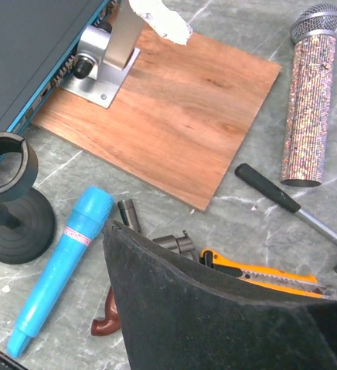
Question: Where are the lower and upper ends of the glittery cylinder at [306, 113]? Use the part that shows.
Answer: [302, 186] and [312, 36]

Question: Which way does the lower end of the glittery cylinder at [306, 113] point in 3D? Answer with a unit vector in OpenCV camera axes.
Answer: [-0.11, 0.97, -0.22]

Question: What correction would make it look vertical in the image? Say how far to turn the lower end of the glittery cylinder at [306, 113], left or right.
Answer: Turn it 4° right

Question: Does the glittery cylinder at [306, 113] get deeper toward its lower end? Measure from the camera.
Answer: No

